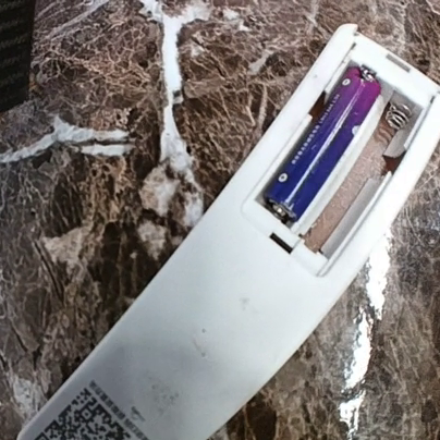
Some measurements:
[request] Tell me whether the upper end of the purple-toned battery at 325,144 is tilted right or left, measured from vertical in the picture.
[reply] Right
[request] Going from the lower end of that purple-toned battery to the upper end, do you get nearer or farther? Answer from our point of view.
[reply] Farther
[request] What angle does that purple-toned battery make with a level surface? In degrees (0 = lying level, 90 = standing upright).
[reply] 1 deg
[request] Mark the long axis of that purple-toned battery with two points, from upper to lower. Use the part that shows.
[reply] 368,70 and 278,216
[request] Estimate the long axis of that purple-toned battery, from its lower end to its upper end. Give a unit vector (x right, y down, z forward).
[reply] (0.60, -0.80, 0.08)
